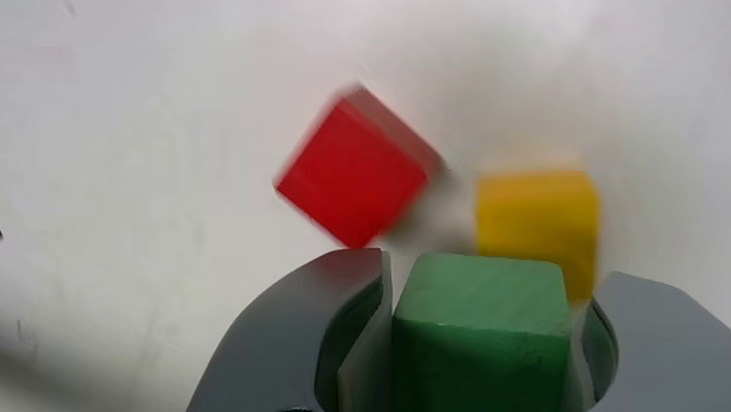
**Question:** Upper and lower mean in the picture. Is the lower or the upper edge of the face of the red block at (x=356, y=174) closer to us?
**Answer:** the upper edge

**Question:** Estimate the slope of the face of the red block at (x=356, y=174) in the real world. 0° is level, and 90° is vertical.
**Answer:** 1°

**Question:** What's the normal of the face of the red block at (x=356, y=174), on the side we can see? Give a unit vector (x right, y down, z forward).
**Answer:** (-0.21, 0.29, -0.93)

